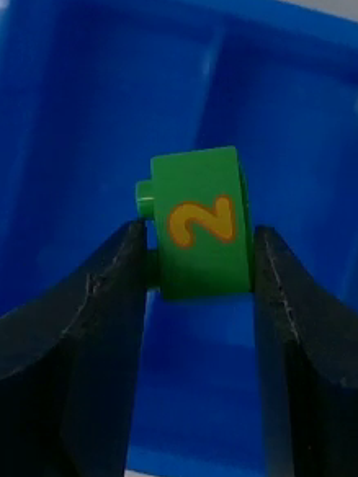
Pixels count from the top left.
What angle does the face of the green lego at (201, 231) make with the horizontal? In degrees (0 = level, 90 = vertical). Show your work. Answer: Normal (right, down, forward): x=-0.10, y=-0.01, z=-1.00
Up: x=0.01, y=0.20, z=-0.98
Result: 13°
